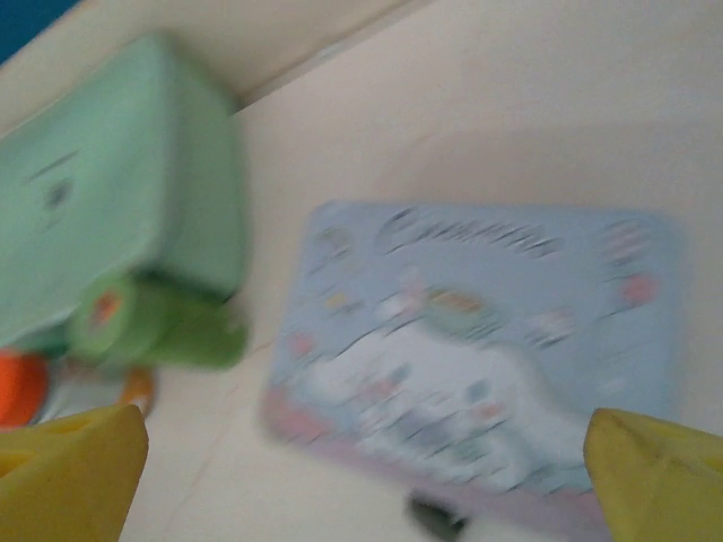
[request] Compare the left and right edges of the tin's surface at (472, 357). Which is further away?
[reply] The left edge.
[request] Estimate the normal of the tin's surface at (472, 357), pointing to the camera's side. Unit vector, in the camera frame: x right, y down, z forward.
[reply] (-0.44, -0.27, -0.86)
